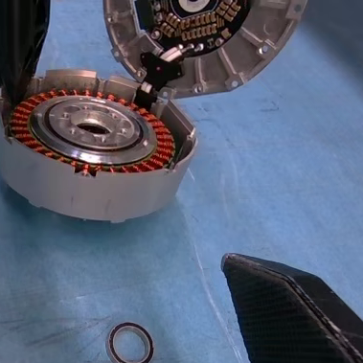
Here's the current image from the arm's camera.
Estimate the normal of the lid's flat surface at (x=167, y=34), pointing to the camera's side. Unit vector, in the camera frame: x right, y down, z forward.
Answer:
x=-0.19, y=0.59, z=-0.79
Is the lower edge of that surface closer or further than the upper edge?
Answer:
Further.
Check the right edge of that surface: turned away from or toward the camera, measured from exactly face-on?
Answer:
Toward.
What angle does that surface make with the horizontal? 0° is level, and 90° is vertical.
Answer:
88 deg.
